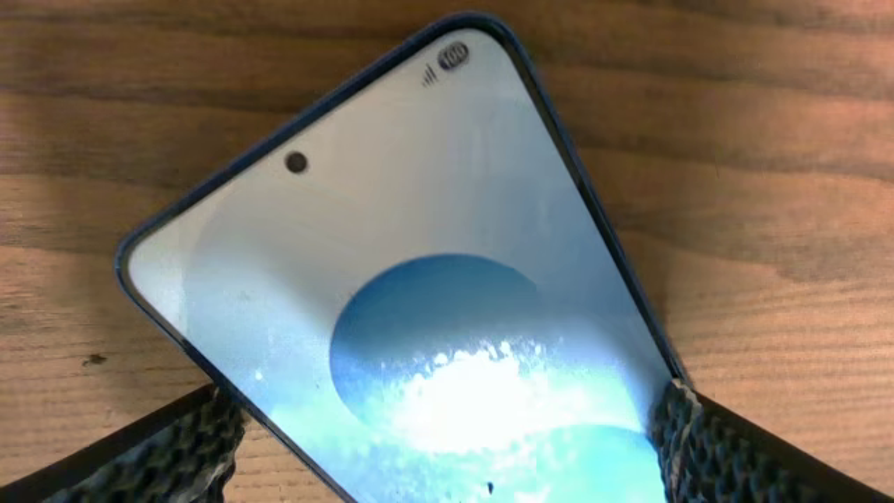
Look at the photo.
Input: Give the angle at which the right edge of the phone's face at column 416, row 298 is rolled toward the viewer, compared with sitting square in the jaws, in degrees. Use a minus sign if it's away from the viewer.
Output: -3
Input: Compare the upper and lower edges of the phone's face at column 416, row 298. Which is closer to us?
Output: the upper edge
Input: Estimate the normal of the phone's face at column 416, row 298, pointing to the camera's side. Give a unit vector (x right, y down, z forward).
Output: x=0.05, y=0.36, z=-0.93
